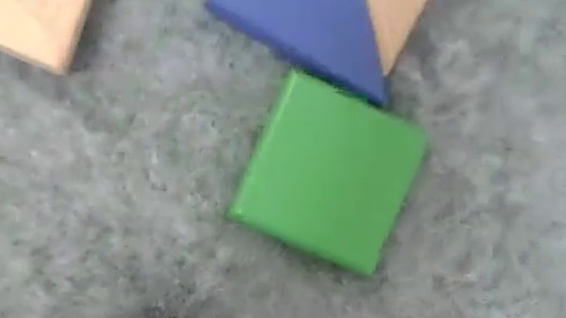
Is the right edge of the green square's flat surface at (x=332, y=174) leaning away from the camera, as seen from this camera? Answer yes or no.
yes
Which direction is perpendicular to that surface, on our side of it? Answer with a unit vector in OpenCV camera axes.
(0.31, -0.02, -0.95)
